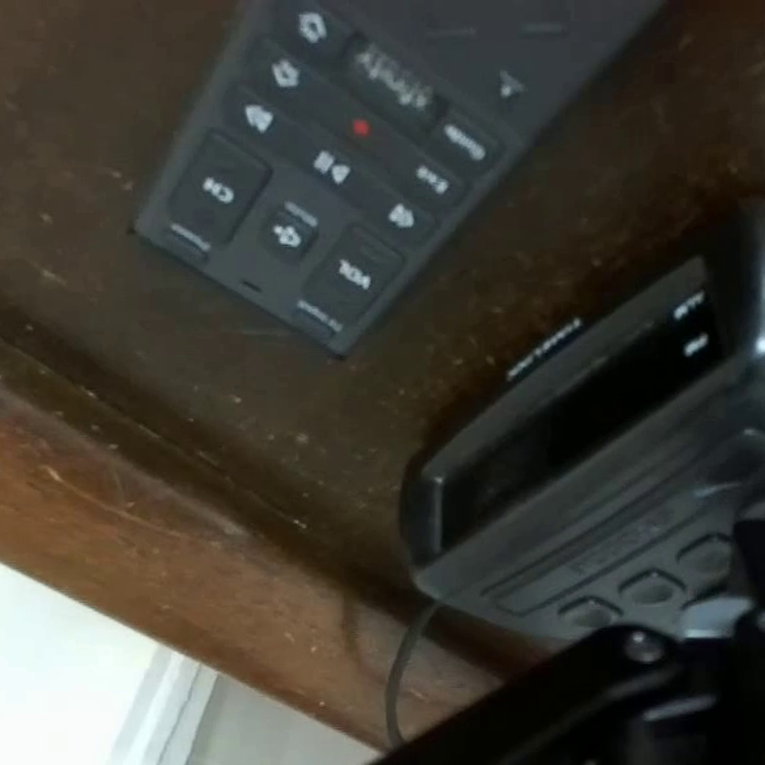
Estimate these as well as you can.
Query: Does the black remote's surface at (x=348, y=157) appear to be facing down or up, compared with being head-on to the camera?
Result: down
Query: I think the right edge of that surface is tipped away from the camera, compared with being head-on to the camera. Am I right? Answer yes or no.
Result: no
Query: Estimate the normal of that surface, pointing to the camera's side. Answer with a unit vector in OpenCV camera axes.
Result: x=-0.24, y=0.68, z=-0.69
